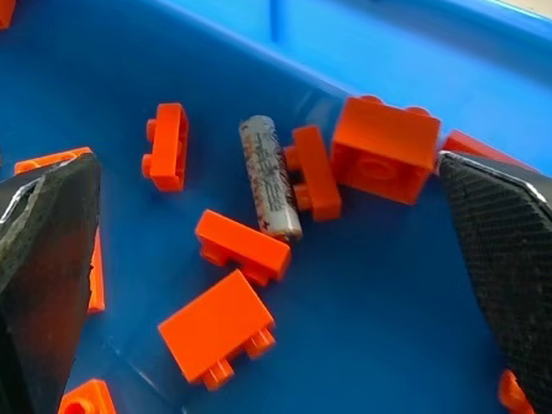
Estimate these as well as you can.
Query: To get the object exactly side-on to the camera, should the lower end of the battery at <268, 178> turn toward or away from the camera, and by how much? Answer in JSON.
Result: {"turn": "away", "degrees": 24}
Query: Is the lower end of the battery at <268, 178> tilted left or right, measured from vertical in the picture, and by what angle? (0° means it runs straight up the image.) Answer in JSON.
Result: {"direction": "right", "degrees": 15}
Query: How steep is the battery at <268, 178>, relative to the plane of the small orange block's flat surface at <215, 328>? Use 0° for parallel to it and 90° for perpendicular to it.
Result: 0 degrees
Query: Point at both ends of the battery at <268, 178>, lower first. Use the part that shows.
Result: <286, 242> and <252, 116>
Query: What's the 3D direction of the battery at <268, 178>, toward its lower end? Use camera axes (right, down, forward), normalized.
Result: (0.24, 0.91, -0.35)
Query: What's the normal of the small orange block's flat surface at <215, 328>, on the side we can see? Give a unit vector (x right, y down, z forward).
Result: (0.00, -0.35, -0.94)
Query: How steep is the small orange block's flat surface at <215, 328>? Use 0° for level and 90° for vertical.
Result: 2 degrees
